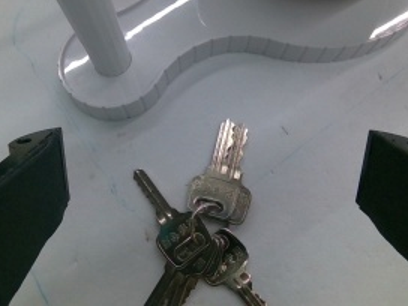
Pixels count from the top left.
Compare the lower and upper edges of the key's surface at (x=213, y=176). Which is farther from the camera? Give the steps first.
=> Normal (right, down, forward): [0.04, -0.32, -0.95]
Result: The upper edge
